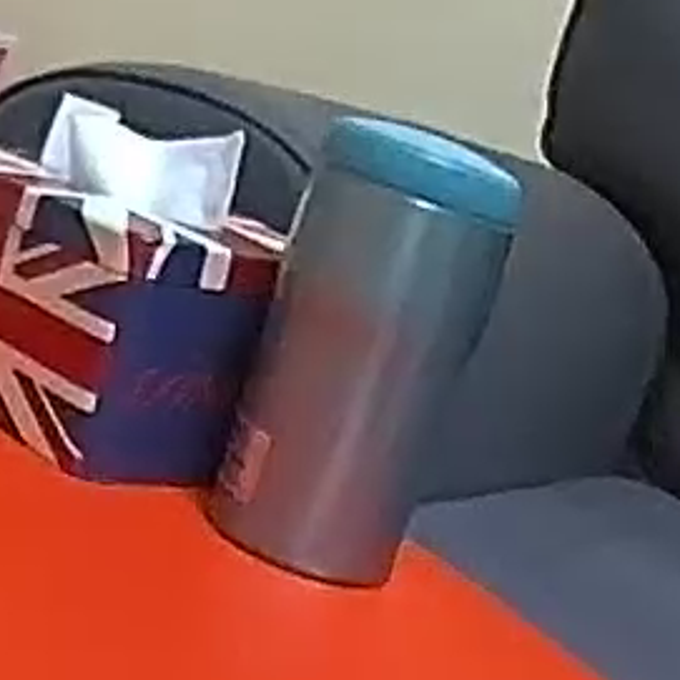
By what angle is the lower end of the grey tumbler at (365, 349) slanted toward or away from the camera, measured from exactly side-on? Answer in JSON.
{"direction": "away", "degrees": 11}

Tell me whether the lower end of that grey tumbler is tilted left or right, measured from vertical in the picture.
Left.

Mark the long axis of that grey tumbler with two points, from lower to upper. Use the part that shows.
(285, 565) and (441, 135)

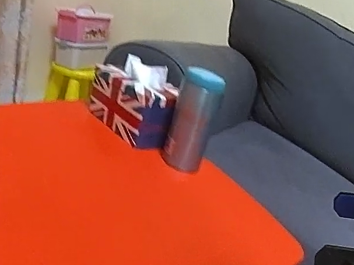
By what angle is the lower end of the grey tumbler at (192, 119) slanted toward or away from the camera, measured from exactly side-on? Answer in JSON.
{"direction": "away", "degrees": 18}

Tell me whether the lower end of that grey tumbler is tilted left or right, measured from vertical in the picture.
Left.

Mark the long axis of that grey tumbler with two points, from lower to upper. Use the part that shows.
(177, 170) and (206, 68)

